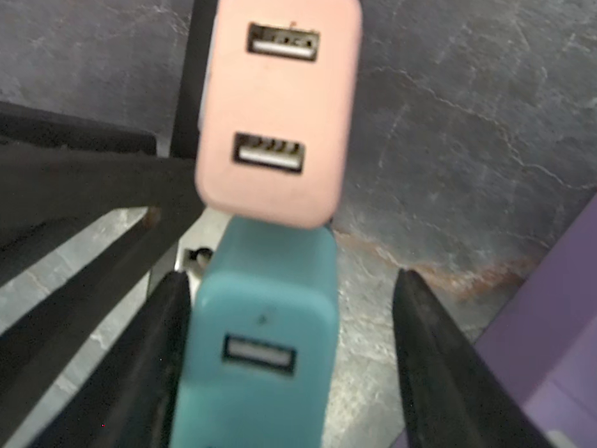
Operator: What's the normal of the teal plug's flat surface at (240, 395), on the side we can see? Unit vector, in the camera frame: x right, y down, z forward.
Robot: [-0.09, 0.29, -0.95]
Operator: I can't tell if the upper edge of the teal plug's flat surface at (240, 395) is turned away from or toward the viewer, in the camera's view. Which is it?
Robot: toward
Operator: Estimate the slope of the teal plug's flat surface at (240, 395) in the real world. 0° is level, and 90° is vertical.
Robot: 1°
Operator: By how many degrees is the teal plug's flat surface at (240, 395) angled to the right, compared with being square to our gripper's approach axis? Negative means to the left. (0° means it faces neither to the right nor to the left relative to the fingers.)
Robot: -8
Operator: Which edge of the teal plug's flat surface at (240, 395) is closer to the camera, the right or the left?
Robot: right
